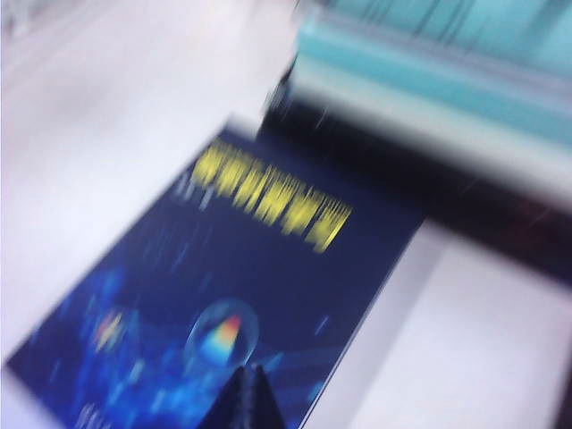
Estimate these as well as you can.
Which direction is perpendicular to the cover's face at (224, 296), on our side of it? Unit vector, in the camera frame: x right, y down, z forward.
x=-0.12, y=-0.48, z=-0.87

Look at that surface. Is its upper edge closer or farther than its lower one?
farther

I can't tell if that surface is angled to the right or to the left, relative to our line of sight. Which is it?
left

